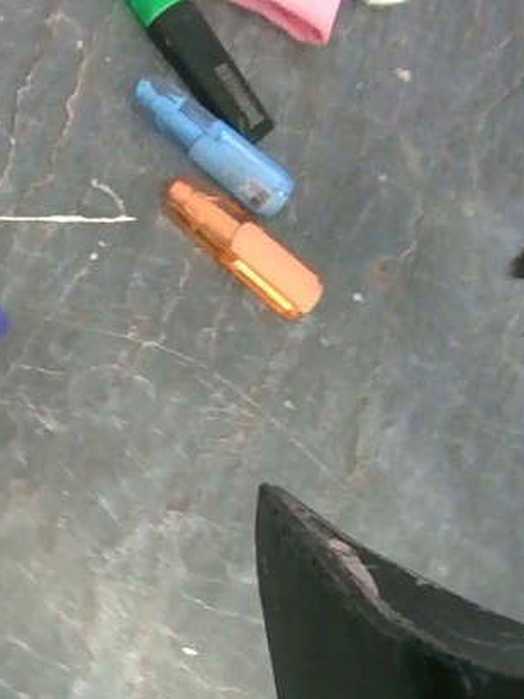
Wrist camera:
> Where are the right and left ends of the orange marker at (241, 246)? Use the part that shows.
(311, 309) and (170, 184)
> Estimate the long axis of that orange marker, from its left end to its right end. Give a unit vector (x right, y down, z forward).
x=0.73, y=0.65, z=0.22
